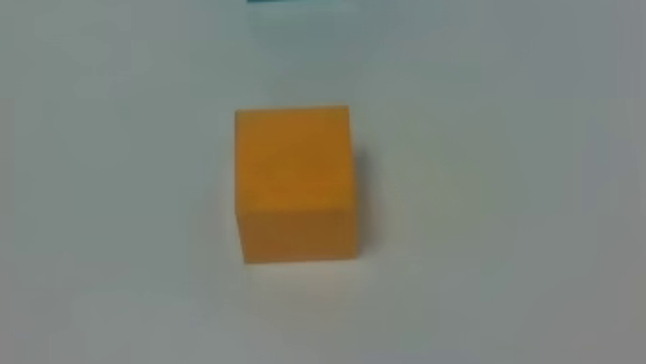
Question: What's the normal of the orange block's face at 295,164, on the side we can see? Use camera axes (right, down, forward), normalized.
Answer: [-0.01, -0.48, -0.88]

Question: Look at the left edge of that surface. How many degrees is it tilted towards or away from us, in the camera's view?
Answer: Away from us by 2°

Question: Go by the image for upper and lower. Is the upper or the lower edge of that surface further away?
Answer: The upper edge

